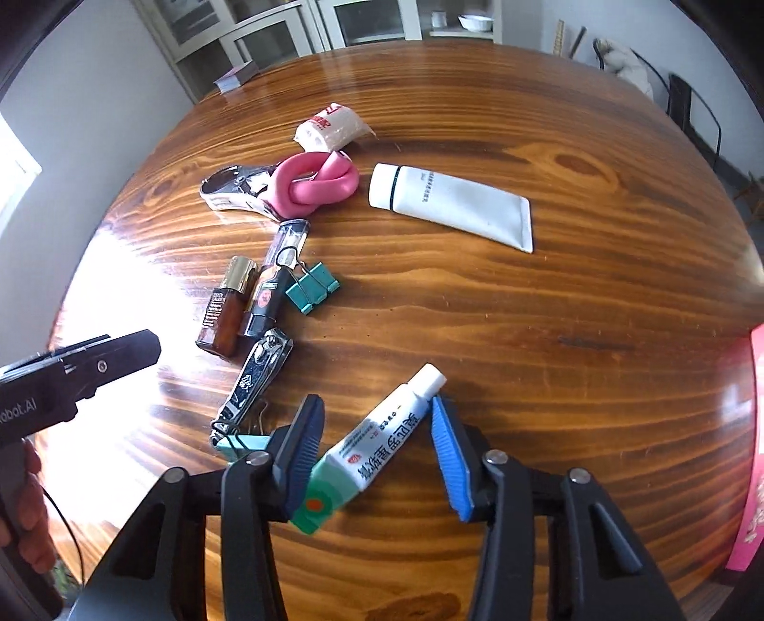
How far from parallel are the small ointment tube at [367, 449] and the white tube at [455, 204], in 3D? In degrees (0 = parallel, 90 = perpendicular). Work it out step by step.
Ends: lower [294, 525]; upper [435, 368]
Axis, upper to lower (right, down, forward): [-0.64, 0.62, -0.45]
Other ends: right [539, 232]; left [369, 184]
Other axis, left to right: [0.98, 0.21, 0.02]
Result: 60°

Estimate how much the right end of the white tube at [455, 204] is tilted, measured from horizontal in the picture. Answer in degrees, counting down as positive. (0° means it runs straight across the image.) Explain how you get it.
Ends: right [539, 232]; left [369, 184]
Result: 16

